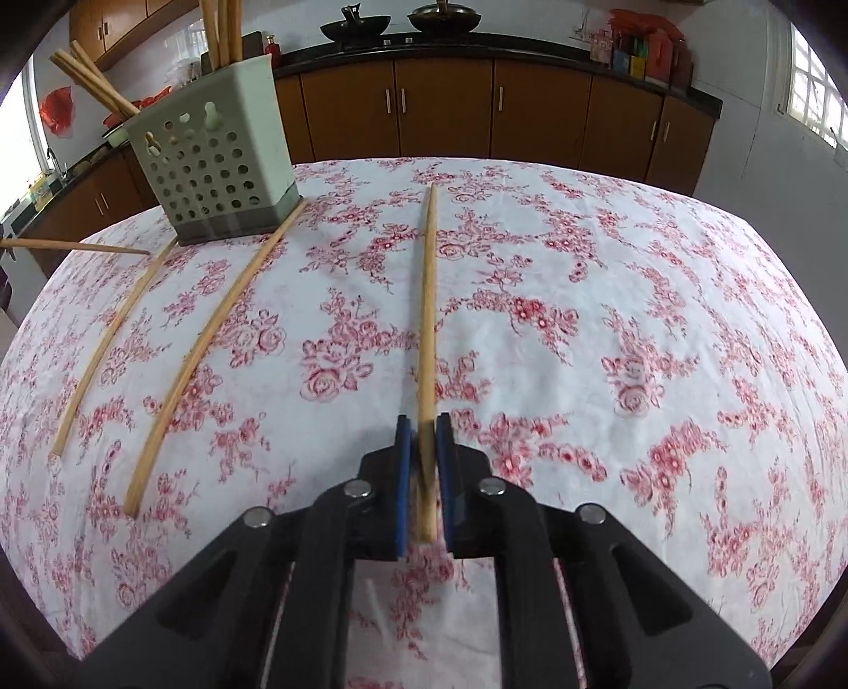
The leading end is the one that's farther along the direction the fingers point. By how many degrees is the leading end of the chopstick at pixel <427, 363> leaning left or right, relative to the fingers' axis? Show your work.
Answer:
Ends: upper <430, 183>; lower <423, 542>
Axis, lower to upper (right, down, forward): (0.02, -0.77, 0.63)
Fingers: (-0.01, -0.25, 0.97)
Result: 2 deg right.
